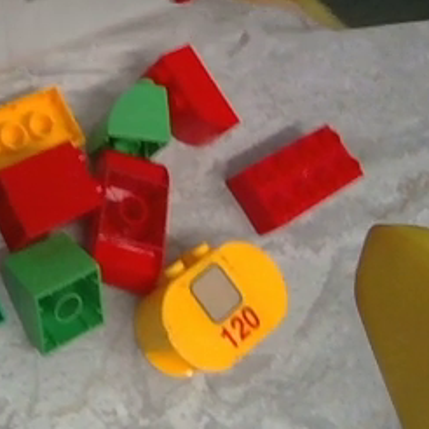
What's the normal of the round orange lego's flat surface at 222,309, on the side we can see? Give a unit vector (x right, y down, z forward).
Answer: (0.45, -0.25, -0.86)
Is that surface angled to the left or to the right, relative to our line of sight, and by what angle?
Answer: To the right by 28°.
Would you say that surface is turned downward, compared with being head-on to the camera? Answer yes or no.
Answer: No.
